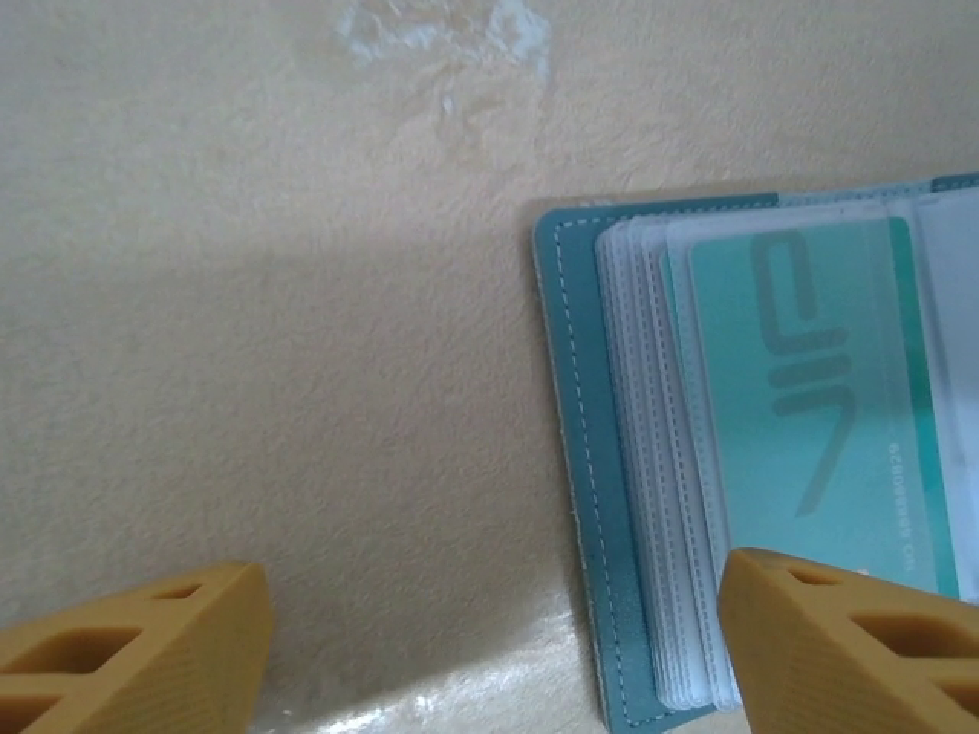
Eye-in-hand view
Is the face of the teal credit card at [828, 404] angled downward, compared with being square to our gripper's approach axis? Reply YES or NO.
NO
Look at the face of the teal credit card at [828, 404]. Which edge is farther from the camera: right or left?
the right edge
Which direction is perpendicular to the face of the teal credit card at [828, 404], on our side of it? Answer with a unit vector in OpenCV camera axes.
[0.29, 0.01, -0.96]
